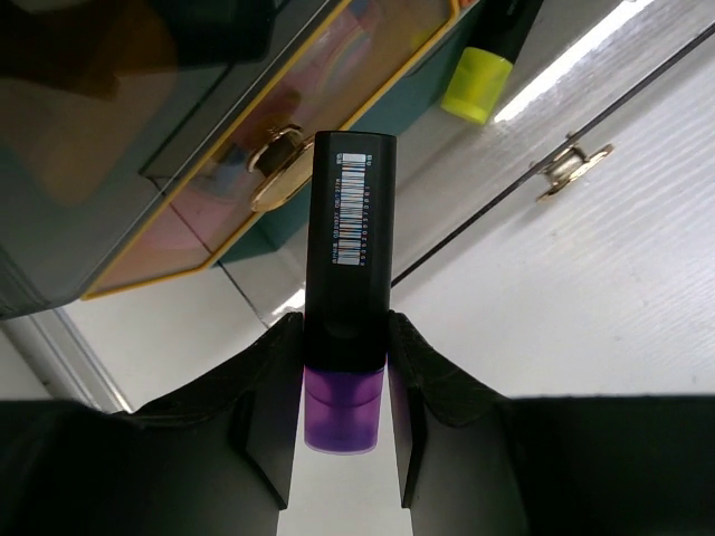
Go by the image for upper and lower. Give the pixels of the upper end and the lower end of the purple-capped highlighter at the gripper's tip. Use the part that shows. (x=356, y=132) and (x=340, y=453)
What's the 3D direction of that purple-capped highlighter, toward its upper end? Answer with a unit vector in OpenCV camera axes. x=0.05, y=-0.98, z=-0.19
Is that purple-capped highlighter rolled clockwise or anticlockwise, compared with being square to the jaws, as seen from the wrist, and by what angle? 5° clockwise.
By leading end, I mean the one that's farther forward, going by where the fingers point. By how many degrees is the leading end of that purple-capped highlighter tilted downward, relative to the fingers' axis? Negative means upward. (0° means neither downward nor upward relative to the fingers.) -51
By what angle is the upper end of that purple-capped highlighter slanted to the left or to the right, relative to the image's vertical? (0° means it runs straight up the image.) 3° right.
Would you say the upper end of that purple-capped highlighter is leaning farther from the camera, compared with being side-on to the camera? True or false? False.
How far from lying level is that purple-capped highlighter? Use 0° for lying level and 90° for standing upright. 1°.
